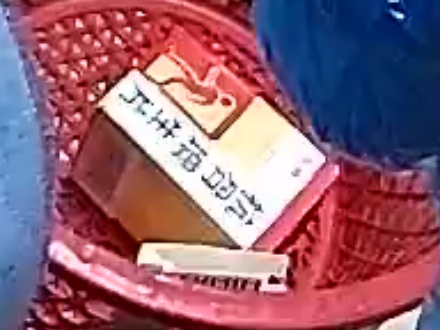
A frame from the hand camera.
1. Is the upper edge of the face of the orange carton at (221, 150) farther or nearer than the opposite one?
Farther
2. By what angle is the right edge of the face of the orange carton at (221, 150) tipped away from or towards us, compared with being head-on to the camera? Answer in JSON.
{"direction": "away", "degrees": 16}
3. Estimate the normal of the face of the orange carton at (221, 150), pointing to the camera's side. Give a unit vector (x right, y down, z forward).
(0.24, -0.45, -0.86)
